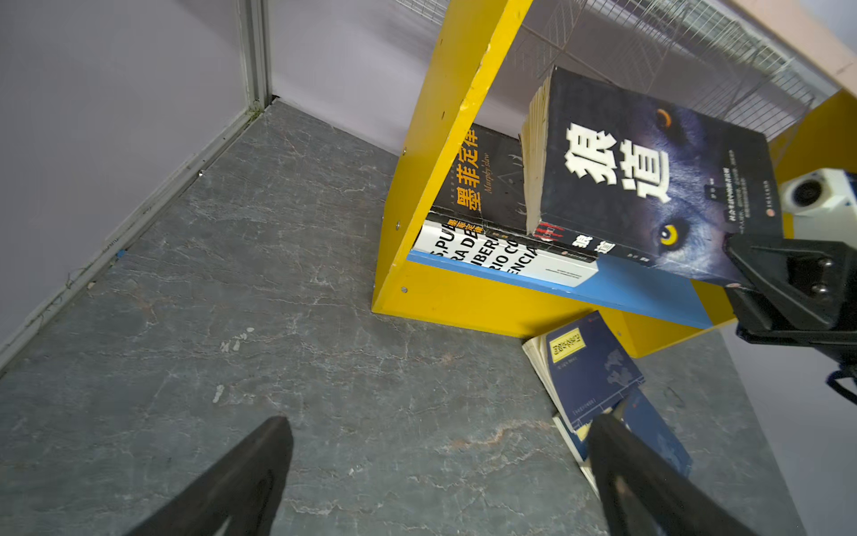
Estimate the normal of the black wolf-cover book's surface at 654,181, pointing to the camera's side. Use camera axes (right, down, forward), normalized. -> [0.16, -0.28, -0.95]
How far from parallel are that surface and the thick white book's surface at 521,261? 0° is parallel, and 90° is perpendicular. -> 72°.
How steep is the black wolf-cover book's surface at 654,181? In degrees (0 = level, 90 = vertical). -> 20°.
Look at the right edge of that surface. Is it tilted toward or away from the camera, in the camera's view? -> Away.
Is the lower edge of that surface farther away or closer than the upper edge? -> Closer.
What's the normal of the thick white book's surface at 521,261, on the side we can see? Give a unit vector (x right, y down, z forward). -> [0.01, 0.82, -0.57]
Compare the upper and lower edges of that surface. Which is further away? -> Lower.
